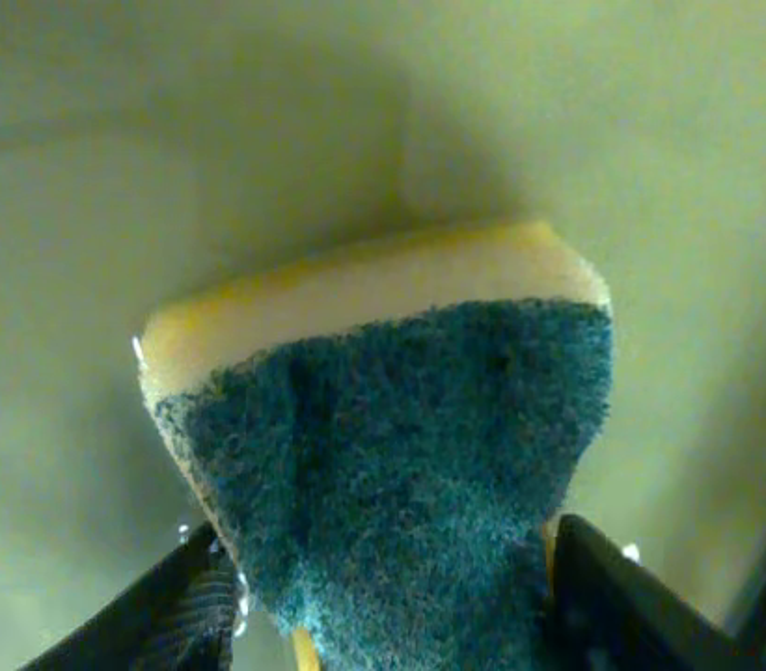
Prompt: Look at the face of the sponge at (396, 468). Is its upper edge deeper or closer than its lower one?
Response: closer

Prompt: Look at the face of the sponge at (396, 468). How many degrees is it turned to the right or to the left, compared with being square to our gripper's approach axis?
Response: to the right by 8 degrees

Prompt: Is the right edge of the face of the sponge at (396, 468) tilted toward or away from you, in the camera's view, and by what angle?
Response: away from me by 9 degrees

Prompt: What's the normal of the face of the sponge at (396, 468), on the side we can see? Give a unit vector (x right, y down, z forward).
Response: x=0.11, y=0.31, z=-0.94

